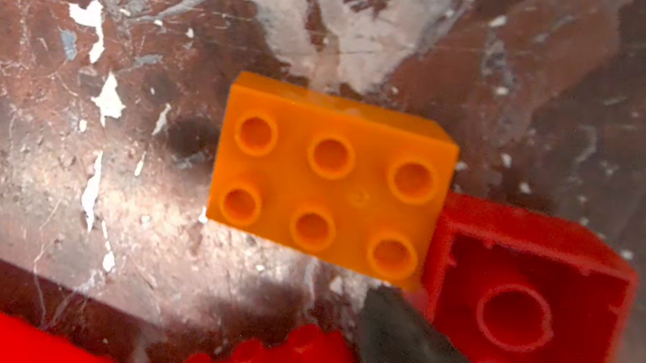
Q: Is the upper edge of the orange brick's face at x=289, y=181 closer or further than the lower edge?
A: Closer
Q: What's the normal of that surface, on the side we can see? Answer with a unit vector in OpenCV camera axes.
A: [0.02, 0.32, -0.95]
